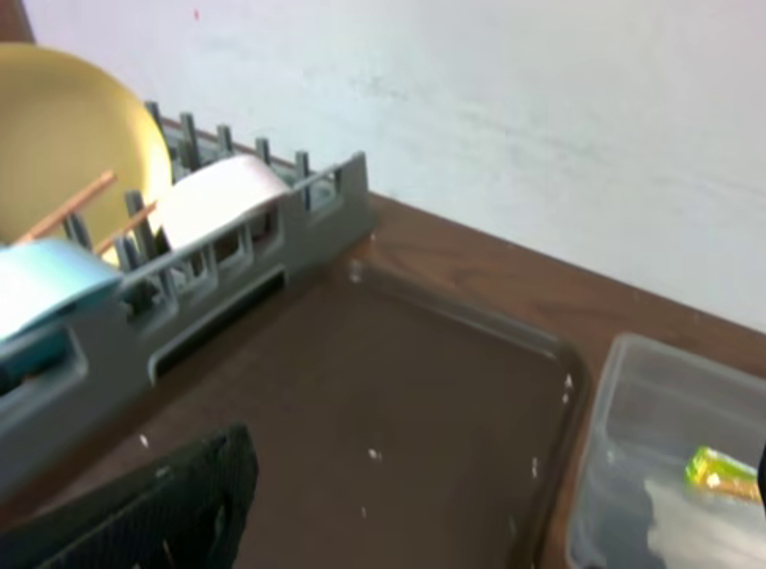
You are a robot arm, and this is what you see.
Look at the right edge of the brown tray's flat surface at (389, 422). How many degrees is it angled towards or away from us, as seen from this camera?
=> away from us by 2 deg
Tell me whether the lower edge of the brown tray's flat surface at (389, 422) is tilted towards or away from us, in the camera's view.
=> towards us
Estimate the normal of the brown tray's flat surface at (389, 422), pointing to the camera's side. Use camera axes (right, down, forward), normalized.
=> x=0.03, y=-0.80, z=-0.61
